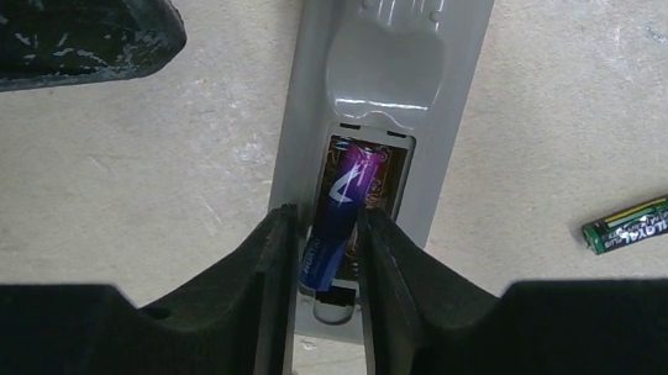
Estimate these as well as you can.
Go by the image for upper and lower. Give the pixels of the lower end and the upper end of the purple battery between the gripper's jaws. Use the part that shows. (310, 288) and (366, 147)
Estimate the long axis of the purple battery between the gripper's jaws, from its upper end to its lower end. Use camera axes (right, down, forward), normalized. (-0.36, 0.91, 0.22)
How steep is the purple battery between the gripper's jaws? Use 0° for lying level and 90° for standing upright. 13°.
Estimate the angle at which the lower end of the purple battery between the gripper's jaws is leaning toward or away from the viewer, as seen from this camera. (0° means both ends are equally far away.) 15° away.
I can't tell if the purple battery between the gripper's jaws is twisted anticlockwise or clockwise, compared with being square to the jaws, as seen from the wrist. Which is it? Clockwise.
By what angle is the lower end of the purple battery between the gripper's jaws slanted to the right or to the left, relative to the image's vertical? 21° left.
